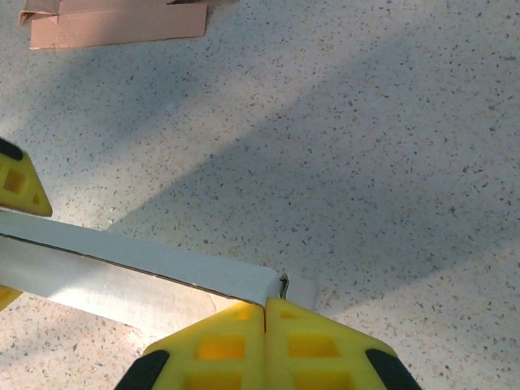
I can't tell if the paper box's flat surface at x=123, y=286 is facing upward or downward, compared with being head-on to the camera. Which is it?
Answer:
down
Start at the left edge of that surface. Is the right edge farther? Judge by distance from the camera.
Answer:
no
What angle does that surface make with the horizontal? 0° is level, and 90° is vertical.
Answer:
33°
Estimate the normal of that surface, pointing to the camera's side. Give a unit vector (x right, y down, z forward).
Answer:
(-0.38, 0.25, -0.89)
